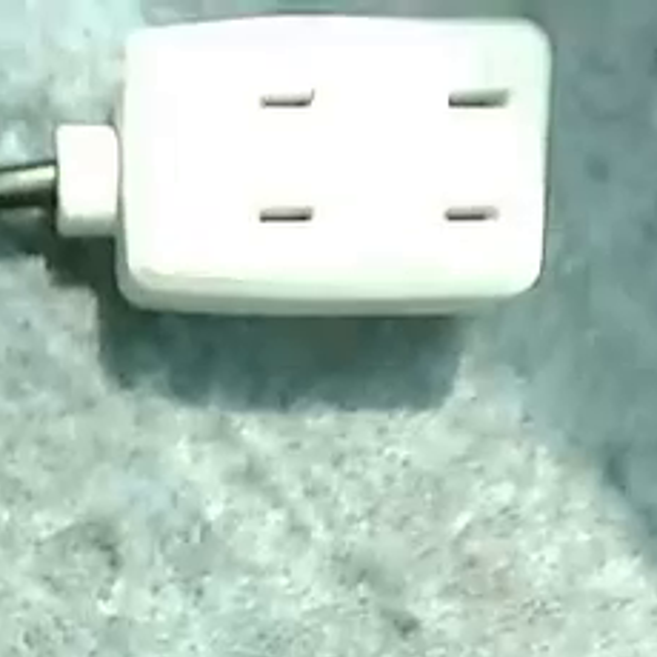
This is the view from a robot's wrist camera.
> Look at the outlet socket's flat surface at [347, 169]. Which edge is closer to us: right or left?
left
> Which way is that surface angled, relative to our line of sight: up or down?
up
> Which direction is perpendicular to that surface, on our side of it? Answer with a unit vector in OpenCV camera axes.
[0.23, -0.12, -0.97]
